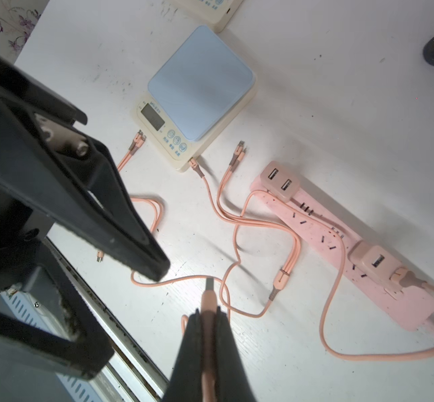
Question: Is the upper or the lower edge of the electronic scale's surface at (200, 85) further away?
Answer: Upper.

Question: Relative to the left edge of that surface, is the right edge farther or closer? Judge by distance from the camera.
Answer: Closer.

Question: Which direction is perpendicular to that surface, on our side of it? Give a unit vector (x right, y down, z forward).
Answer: [-0.23, -0.07, -0.97]

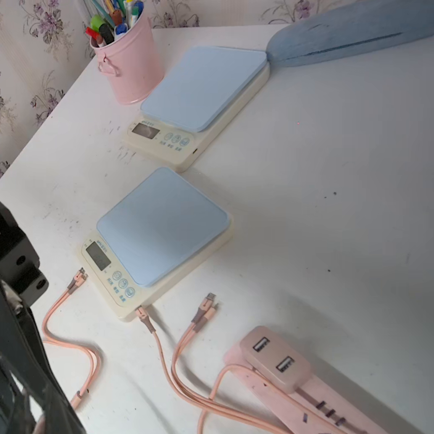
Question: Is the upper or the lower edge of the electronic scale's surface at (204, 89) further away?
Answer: Upper.

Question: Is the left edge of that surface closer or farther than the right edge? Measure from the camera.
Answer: Farther.

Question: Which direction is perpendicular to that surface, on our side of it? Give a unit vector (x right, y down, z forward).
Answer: [-0.14, -0.50, -0.85]

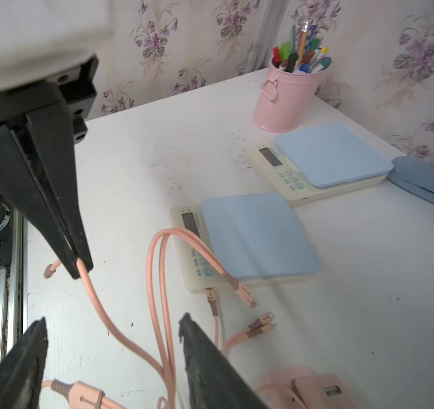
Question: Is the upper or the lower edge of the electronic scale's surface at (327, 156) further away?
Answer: Upper.

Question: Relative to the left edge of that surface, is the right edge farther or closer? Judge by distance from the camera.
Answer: Farther.

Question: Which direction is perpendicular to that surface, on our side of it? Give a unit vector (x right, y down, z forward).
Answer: [0.17, -0.60, -0.78]

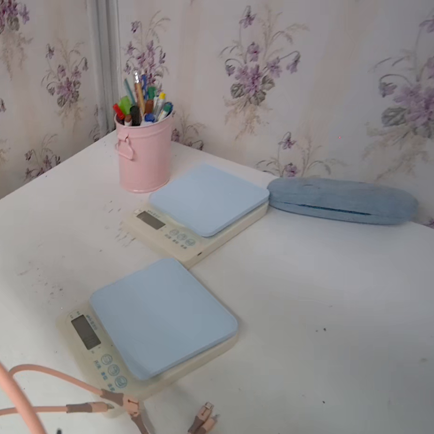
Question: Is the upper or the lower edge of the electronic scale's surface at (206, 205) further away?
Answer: Upper.

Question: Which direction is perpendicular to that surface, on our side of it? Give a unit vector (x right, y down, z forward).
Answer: [0.09, -0.77, -0.63]

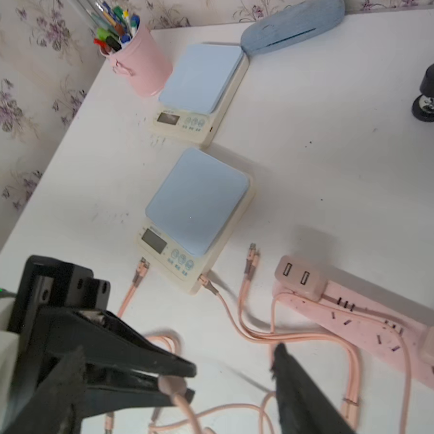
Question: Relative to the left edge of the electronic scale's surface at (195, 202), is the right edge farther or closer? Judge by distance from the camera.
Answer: Closer.

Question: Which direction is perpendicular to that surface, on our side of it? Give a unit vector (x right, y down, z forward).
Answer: [-0.38, -0.33, -0.86]

